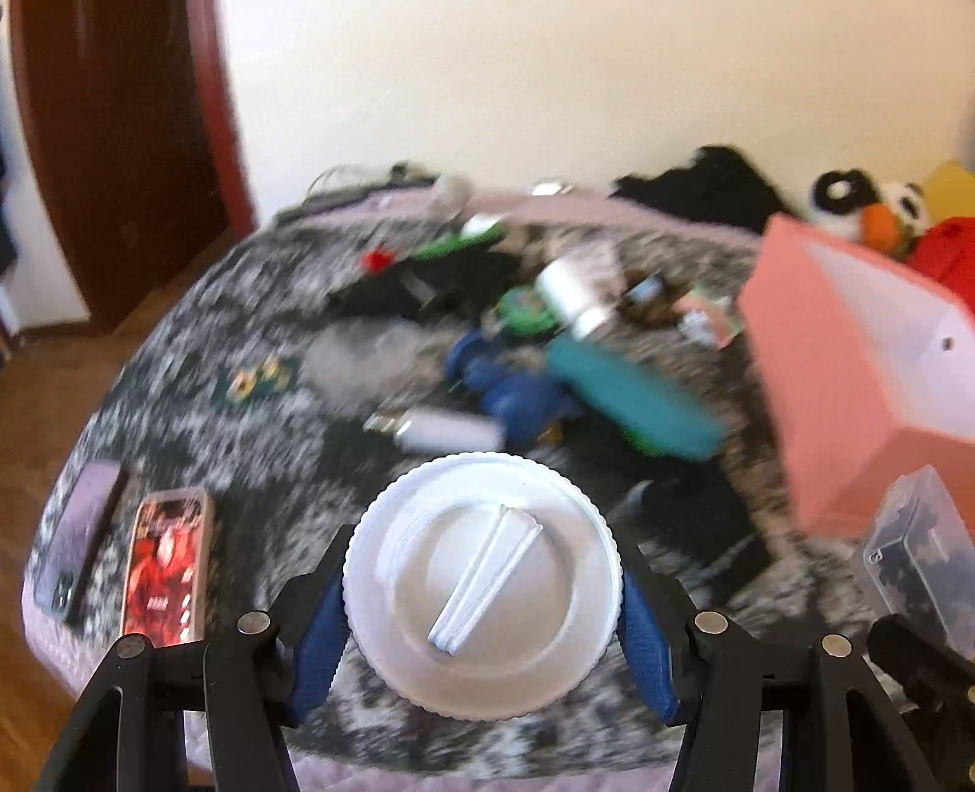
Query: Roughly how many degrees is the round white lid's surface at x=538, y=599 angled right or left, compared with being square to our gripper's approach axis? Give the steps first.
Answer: Normal (right, down, forward): (0.04, -0.36, -0.93)
Fingers: (-0.03, -0.24, 0.97)
Result: right by 1°
